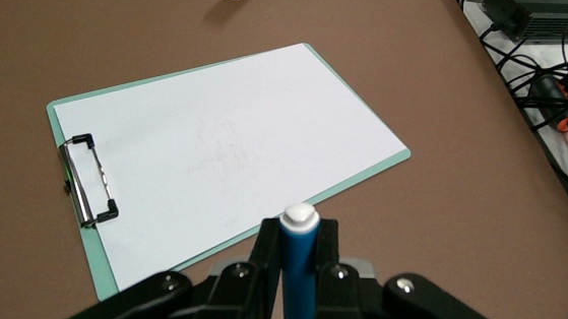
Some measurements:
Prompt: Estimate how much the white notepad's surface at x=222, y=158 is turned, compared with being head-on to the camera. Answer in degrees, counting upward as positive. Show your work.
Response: Normal (right, down, forward): x=0.11, y=-0.62, z=-0.77
Result: 39

